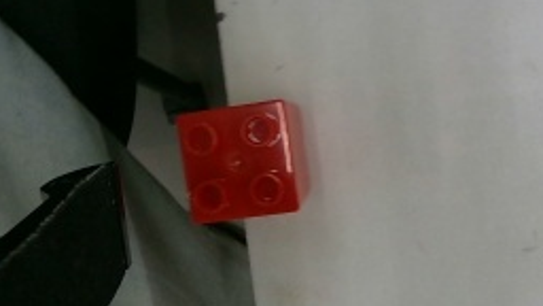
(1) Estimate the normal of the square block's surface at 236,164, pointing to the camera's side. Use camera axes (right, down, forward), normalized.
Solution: (-0.11, 0.02, -0.99)
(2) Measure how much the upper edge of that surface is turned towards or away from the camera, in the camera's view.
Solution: towards by 3 degrees
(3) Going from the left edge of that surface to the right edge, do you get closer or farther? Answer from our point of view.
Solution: closer
